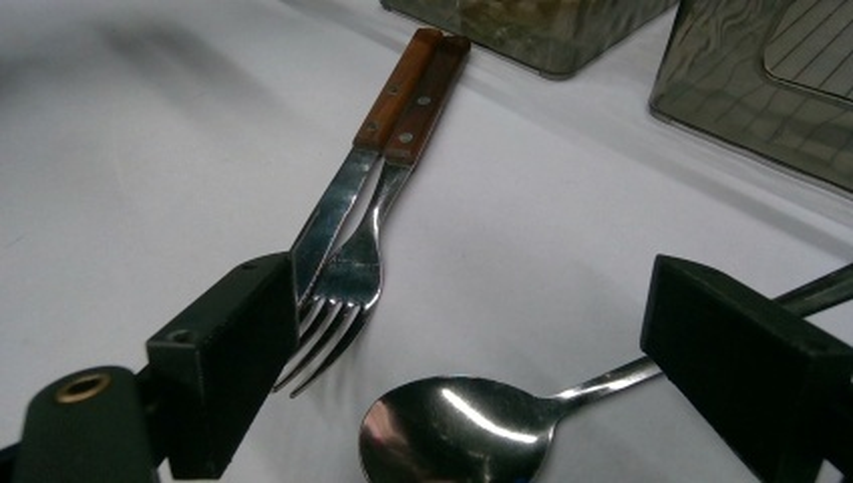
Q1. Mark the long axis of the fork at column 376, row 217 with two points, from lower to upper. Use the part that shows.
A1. column 300, row 400 and column 454, row 32

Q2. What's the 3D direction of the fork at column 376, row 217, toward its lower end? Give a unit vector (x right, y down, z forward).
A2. x=-0.27, y=0.81, z=-0.52

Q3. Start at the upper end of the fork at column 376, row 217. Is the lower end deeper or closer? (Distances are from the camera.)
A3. Closer

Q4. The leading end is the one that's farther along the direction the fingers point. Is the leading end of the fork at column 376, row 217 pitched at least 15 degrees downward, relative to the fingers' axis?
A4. No

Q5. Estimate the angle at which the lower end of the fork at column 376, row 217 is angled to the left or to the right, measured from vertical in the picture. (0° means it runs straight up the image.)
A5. 23 degrees left

